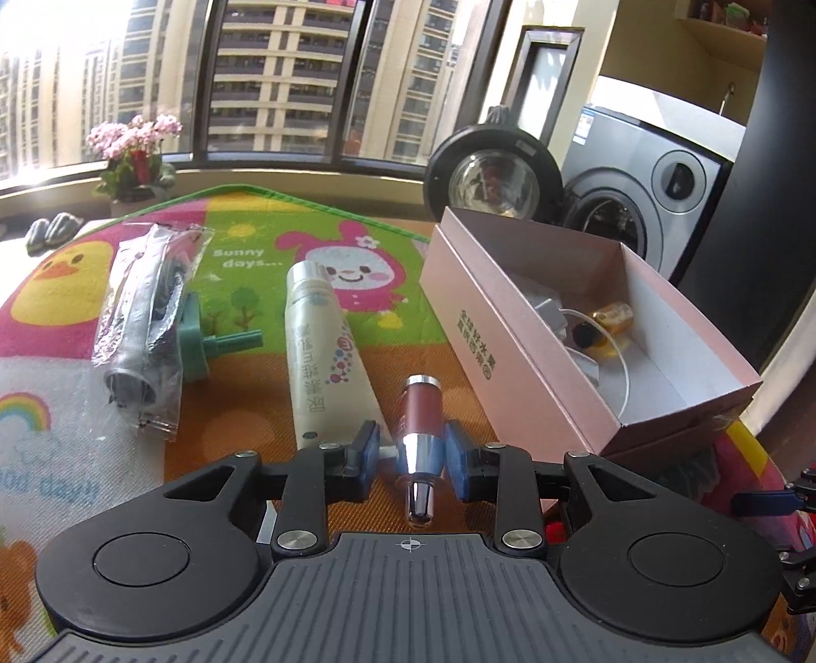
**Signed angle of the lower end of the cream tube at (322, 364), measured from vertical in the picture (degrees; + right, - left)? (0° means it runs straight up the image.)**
10

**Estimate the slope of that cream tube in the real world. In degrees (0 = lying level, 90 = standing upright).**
7°.

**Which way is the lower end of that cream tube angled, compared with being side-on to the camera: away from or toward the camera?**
Toward the camera.

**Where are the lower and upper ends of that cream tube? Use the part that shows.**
(344, 467) and (305, 260)

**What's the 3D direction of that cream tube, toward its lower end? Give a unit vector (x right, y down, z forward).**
x=0.28, y=0.73, z=-0.62

